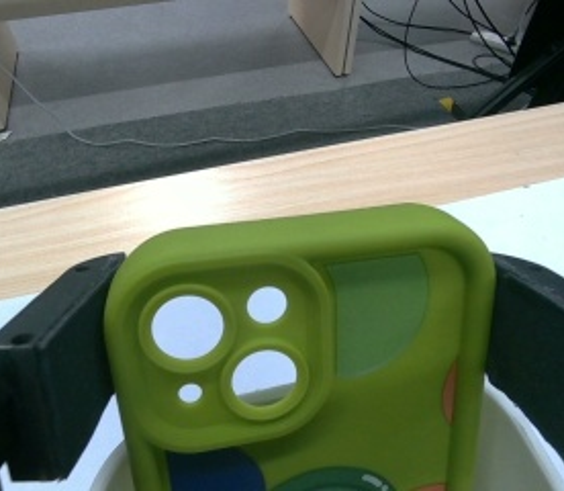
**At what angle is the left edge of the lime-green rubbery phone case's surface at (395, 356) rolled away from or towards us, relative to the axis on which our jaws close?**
5° towards us

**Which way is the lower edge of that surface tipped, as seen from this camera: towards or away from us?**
away from us

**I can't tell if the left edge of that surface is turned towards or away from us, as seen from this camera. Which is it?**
towards us

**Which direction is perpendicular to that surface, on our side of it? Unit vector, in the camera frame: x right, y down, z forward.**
(0.13, 0.29, -0.95)

